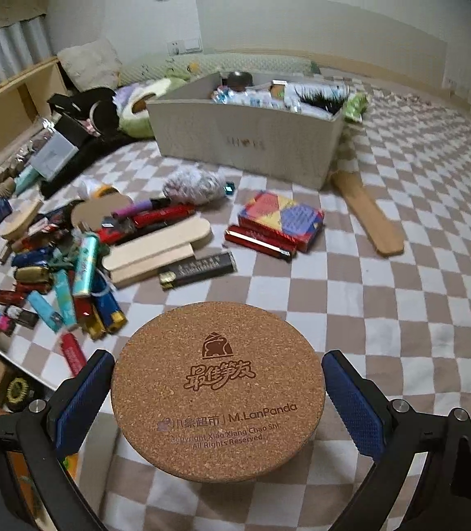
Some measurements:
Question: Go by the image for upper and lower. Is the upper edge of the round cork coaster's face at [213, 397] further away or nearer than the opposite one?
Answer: further away

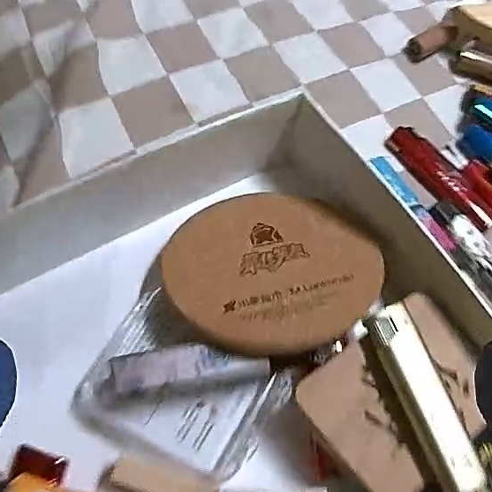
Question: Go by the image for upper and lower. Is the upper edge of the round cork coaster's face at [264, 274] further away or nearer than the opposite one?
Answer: further away

